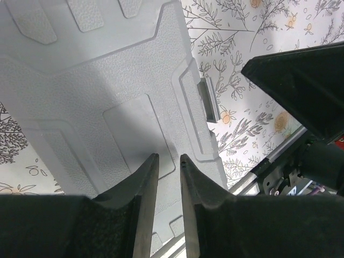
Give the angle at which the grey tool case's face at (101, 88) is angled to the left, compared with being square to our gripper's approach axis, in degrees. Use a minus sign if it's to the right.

-28

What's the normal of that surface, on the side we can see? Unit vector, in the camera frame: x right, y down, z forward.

x=0.41, y=0.27, z=-0.87

